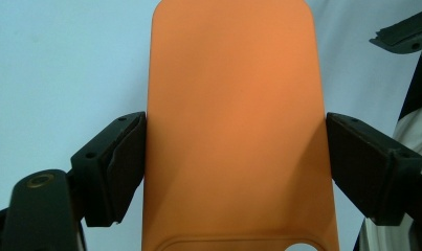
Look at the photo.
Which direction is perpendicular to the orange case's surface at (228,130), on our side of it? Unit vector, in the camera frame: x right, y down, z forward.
x=-0.01, y=-0.18, z=-0.98
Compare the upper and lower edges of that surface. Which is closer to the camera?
lower
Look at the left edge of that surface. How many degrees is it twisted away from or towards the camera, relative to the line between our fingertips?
2 degrees towards
